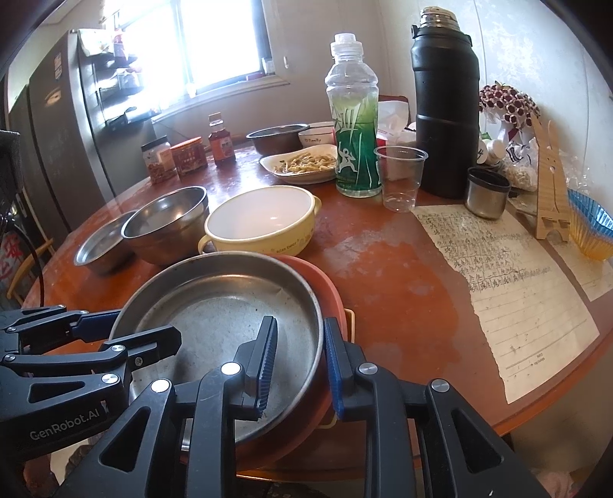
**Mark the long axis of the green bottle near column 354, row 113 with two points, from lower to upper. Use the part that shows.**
column 358, row 197 and column 343, row 33

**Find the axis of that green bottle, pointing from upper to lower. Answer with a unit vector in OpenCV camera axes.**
(0.11, 0.84, 0.53)

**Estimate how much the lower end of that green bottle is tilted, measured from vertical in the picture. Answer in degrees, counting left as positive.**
-5

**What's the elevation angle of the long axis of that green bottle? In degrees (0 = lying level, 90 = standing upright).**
85 degrees

